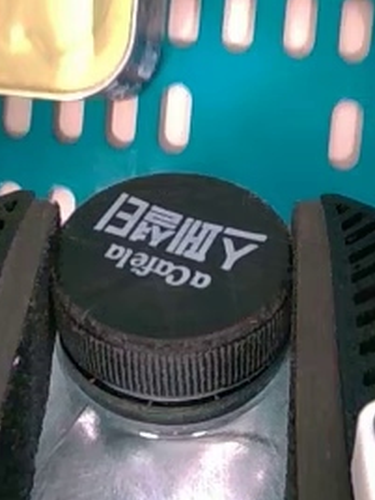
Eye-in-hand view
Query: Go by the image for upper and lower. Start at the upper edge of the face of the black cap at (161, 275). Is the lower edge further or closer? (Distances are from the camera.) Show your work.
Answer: Normal (right, down, forward): x=-0.05, y=-0.68, z=-0.74
Result: closer
